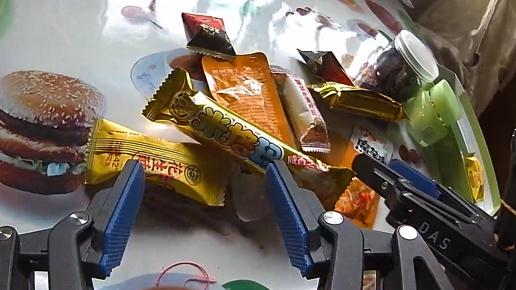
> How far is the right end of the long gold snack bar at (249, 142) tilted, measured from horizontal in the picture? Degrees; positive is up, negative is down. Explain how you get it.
Ends: right (346, 188); left (152, 93)
Result: -26
